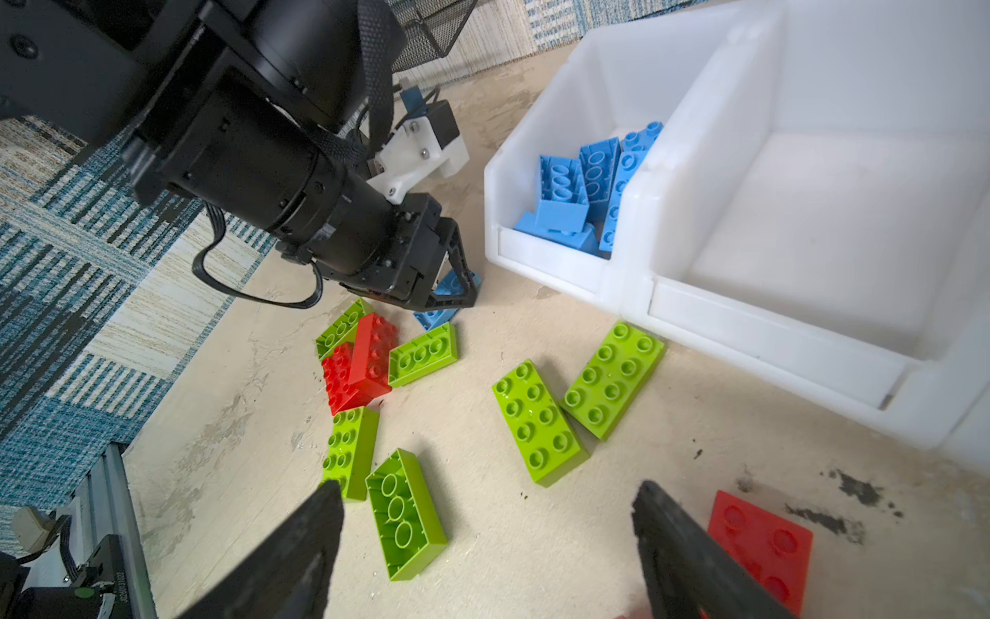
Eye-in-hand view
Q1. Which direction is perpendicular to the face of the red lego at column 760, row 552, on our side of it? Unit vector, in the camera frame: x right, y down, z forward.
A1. [-0.48, -0.53, -0.70]

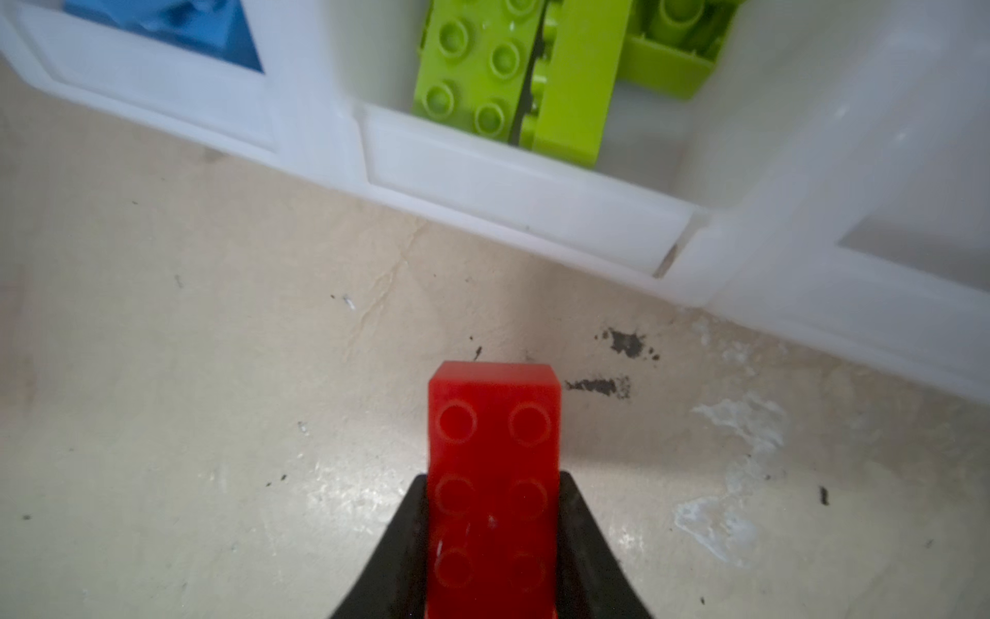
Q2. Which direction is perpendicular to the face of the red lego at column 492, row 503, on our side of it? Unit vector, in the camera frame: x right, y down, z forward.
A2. [-0.01, -0.02, -1.00]

